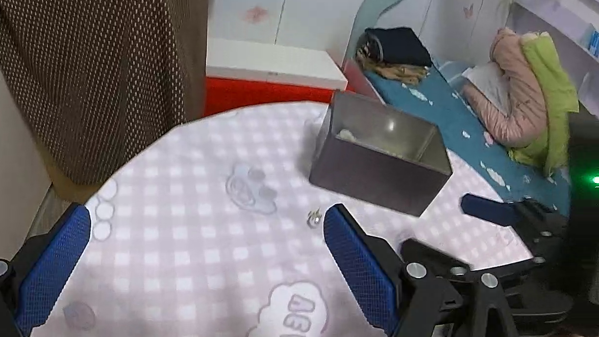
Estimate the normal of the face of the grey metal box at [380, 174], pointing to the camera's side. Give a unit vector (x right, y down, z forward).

(-0.17, 0.64, -0.75)

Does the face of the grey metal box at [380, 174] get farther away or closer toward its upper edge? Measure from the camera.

Closer.

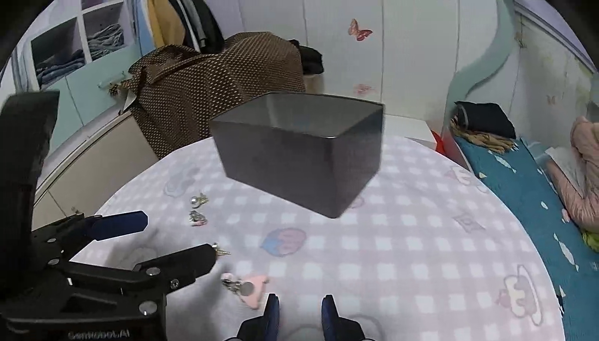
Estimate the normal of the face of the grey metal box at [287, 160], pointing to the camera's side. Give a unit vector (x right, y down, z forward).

(-0.60, 0.48, -0.64)

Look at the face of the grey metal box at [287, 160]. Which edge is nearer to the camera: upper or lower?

Upper.

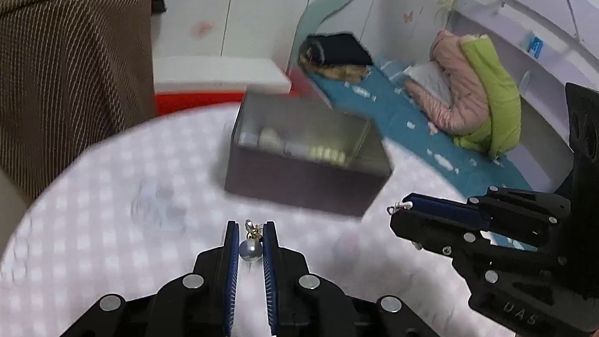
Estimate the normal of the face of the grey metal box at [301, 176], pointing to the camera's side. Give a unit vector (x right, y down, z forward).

(0.01, 0.67, -0.74)

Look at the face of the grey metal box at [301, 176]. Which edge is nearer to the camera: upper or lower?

Upper.

